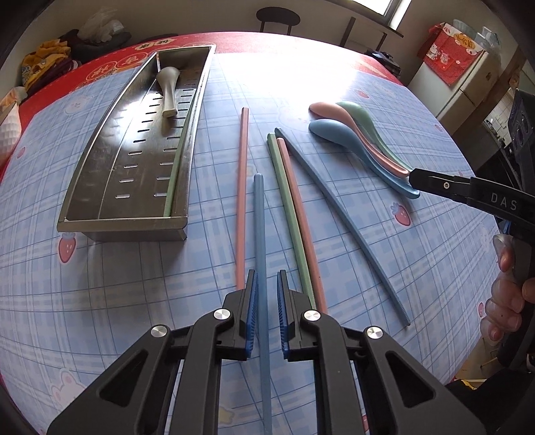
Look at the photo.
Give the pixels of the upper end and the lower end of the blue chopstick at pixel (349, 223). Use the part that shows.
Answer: (275, 128) and (408, 325)
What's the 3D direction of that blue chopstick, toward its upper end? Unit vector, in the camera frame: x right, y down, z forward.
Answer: x=-0.51, y=-0.81, z=0.28
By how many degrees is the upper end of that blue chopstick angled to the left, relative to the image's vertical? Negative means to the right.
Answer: 34
